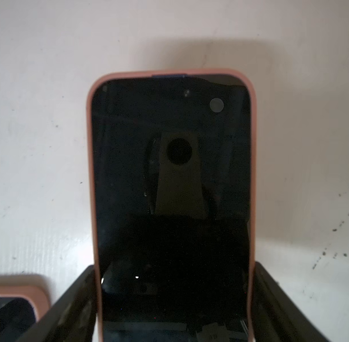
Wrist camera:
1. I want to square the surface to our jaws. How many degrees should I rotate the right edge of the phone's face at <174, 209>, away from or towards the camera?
Turn it 2 degrees away from the camera.
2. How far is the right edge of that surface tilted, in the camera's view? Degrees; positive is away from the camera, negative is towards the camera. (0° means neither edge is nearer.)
0
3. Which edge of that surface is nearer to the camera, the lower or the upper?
Upper.
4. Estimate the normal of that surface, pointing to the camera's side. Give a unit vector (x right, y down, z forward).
(-0.01, 0.07, -1.00)
